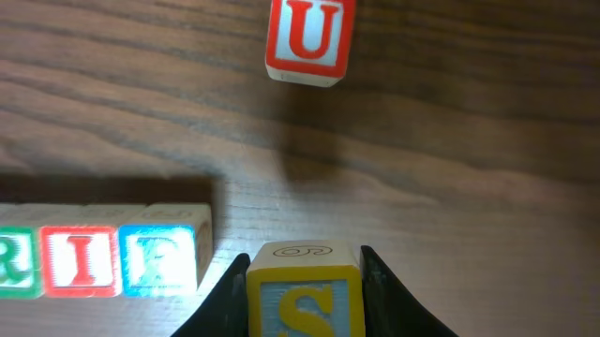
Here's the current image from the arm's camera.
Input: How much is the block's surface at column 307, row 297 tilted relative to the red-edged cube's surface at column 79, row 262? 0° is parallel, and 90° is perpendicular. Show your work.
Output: Normal (right, down, forward): x=-0.01, y=0.00, z=-1.00
Other normal: x=0.06, y=0.14, z=-0.99
Result: 9 degrees
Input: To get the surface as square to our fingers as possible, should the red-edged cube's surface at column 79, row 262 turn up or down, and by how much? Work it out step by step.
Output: Normal (right, down, forward): x=0.06, y=0.14, z=-0.99
Fingers: x=0.00, y=-0.42, z=0.91
Result: Turn it down by 17 degrees
